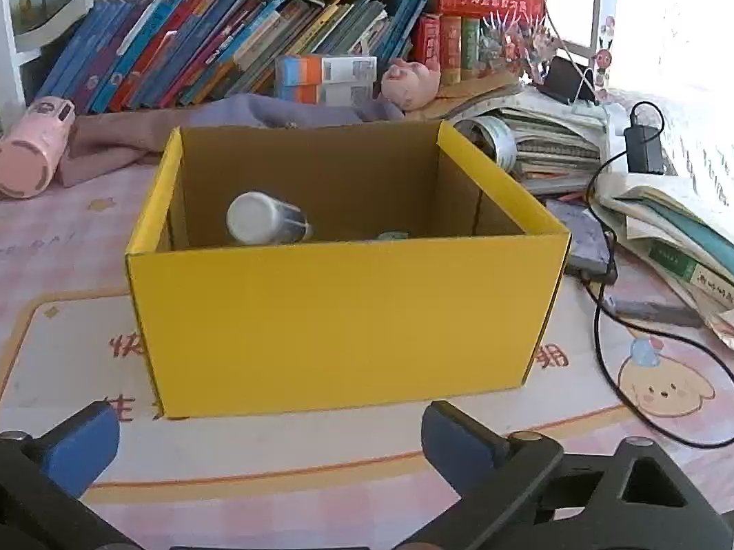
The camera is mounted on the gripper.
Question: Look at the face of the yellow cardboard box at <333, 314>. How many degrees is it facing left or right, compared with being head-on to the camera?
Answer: right by 12°

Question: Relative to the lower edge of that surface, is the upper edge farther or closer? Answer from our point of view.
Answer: closer

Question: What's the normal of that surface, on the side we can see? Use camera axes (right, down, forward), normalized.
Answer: [0.21, 0.55, -0.81]

